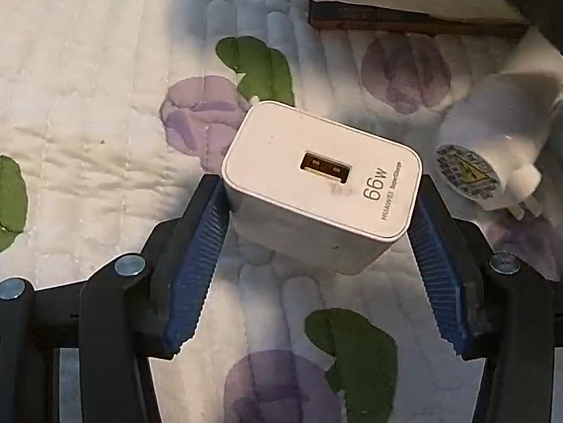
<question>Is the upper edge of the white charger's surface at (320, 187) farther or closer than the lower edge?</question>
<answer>farther</answer>
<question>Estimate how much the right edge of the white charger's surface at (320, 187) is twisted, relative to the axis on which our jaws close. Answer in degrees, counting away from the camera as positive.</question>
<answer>4</answer>
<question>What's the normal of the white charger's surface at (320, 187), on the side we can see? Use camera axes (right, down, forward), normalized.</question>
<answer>[0.01, -0.26, -0.96]</answer>
